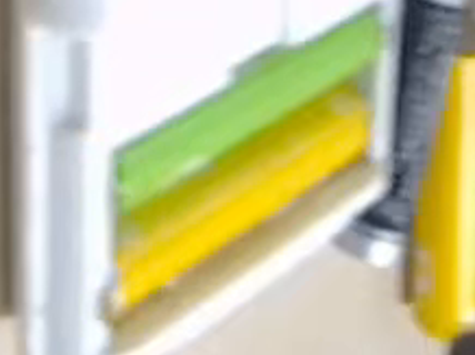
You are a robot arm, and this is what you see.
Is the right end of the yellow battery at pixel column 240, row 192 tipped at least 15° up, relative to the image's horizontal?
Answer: yep
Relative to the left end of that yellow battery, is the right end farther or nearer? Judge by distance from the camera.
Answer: farther
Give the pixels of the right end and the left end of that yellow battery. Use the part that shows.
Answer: column 371, row 107 and column 107, row 279
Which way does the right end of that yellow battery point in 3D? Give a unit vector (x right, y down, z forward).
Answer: x=0.65, y=-0.37, z=0.67
